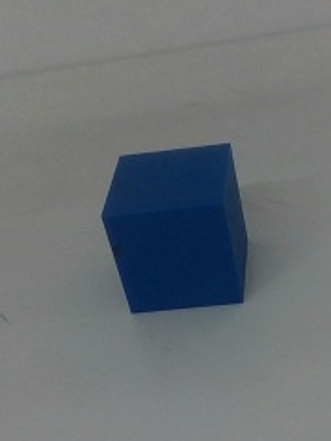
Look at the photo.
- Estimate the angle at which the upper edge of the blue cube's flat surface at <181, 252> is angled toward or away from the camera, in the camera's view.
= 35 degrees toward.
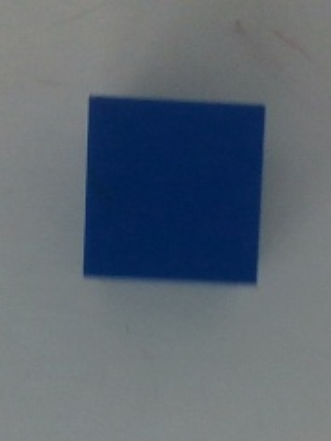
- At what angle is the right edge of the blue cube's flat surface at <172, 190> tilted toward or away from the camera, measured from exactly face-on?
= 2 degrees away.
